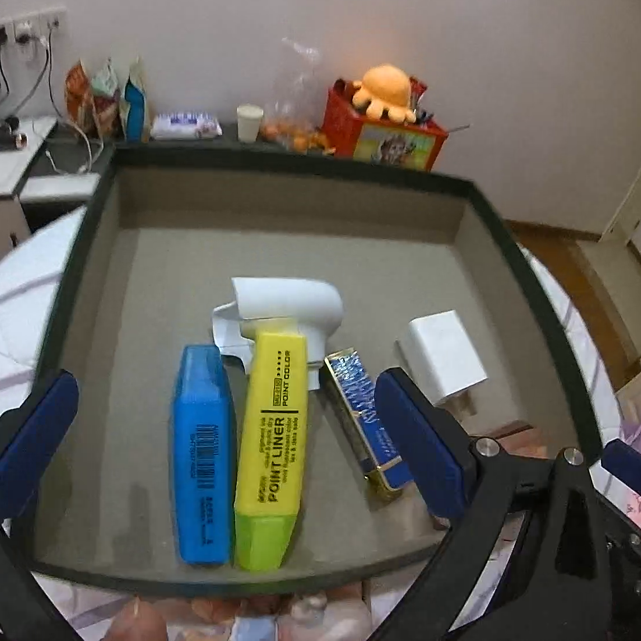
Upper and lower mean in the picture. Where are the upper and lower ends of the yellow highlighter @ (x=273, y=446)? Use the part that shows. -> (x=284, y=317) and (x=255, y=571)
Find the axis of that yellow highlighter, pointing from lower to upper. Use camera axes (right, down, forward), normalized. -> (0.03, -0.98, 0.20)
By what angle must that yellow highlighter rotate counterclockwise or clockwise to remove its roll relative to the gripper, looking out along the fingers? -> Turn it CCW by 7 degrees.
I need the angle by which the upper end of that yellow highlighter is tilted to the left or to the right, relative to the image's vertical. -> Right by 6 degrees.
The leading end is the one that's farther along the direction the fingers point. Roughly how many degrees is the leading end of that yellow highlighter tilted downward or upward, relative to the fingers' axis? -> Up by 56 degrees.
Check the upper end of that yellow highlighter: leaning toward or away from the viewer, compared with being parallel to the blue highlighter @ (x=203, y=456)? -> Toward.
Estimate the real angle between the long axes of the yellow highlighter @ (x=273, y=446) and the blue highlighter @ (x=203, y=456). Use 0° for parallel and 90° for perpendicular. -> 18 degrees.
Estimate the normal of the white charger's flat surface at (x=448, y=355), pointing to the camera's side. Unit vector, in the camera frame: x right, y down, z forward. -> (0.27, -0.54, -0.80)
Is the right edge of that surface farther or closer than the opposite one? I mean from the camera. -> Farther.
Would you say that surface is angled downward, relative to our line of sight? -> No.
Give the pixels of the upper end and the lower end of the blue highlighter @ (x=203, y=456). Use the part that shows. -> (x=202, y=344) and (x=206, y=565)
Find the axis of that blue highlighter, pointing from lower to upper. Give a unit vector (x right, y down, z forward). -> (-0.17, -0.89, 0.43)
